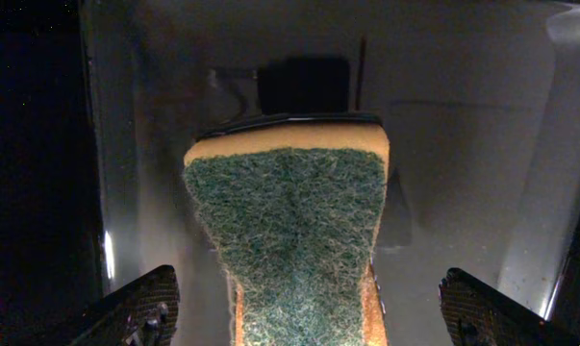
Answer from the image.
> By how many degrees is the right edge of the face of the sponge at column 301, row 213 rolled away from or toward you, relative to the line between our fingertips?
3 degrees toward.
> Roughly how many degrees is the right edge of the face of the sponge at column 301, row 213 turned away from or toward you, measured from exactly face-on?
5 degrees toward.
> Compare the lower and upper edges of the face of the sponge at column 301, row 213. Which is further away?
Lower.
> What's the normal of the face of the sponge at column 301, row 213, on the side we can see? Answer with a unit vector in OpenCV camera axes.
x=-0.11, y=0.32, z=-0.94
